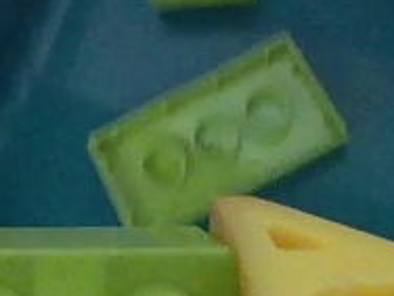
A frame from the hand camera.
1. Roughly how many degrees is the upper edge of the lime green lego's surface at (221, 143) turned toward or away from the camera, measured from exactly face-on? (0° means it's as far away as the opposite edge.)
10° away from the camera
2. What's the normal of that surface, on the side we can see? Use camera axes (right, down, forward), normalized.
x=-0.12, y=-0.16, z=-0.98
